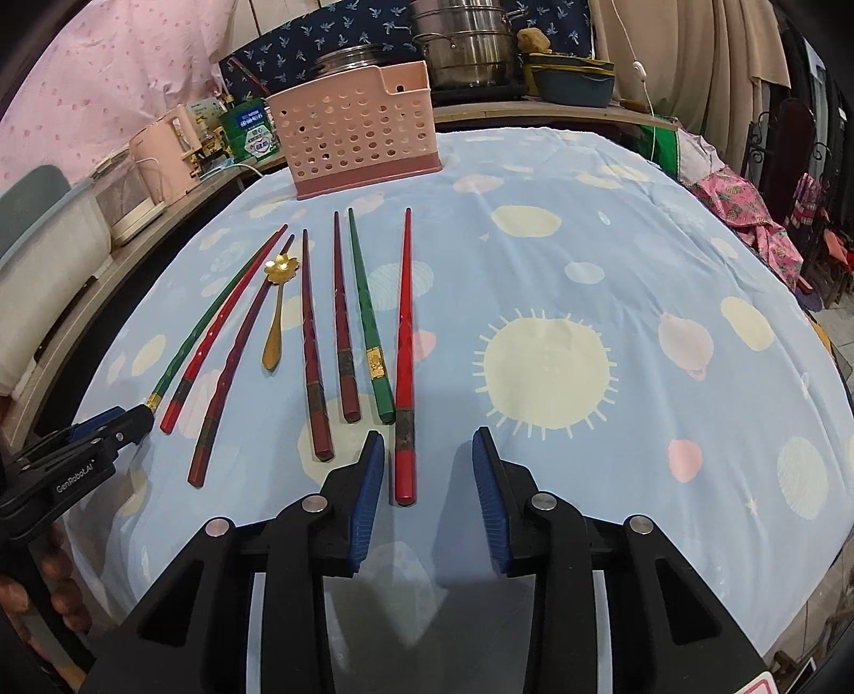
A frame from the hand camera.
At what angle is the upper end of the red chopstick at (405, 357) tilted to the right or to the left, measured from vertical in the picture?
Right by 1°
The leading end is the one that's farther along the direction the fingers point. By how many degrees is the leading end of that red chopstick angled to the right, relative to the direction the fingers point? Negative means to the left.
-3
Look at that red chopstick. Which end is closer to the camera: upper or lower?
Lower
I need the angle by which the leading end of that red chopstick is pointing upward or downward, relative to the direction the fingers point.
Up by 34°
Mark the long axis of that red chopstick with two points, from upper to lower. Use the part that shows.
(408, 208) and (405, 505)
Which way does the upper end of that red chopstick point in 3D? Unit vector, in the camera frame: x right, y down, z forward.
(-0.04, -0.73, 0.68)
